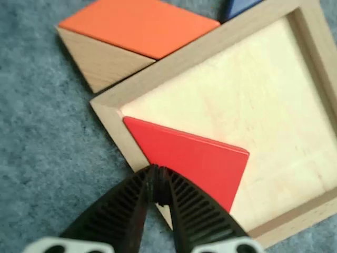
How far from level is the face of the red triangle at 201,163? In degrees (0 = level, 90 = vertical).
2°

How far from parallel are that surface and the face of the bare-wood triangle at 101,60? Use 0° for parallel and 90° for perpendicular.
3°

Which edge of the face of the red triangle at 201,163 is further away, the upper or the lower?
the lower edge

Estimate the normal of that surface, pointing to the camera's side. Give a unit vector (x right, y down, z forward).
[0.02, 0.23, -0.97]

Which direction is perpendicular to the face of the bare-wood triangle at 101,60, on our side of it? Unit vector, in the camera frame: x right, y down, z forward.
[0.00, 0.18, -0.98]

